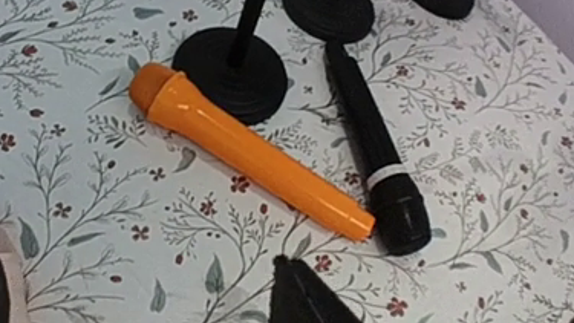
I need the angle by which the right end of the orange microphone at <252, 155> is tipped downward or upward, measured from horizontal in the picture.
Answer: 33 degrees down
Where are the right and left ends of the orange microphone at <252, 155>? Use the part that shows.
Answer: <371, 232> and <134, 76>
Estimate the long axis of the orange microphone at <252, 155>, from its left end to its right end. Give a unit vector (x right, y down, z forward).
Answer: (0.83, 0.55, 0.03)
